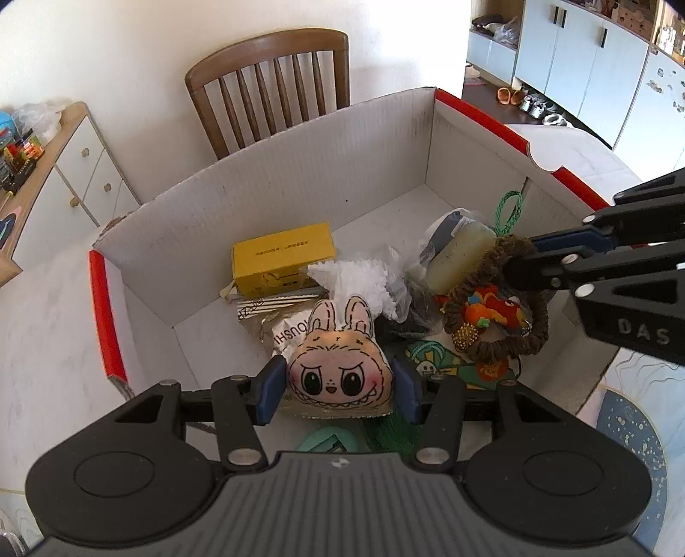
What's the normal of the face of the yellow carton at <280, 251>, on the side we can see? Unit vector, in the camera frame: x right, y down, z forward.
[-0.05, -0.48, -0.88]

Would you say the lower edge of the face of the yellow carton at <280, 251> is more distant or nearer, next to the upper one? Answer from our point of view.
nearer

